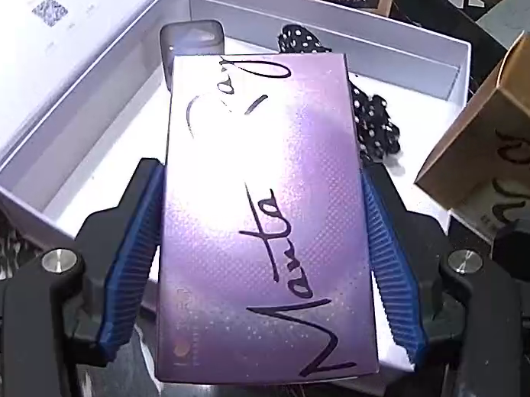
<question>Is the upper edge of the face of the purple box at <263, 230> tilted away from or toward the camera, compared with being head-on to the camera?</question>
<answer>away</answer>
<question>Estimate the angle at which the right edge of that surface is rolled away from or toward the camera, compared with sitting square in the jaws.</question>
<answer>0 degrees</answer>
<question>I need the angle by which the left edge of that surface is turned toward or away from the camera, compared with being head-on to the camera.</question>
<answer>toward by 1 degree</answer>
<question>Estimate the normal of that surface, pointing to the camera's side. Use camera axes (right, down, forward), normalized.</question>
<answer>[0.02, -0.30, -0.95]</answer>
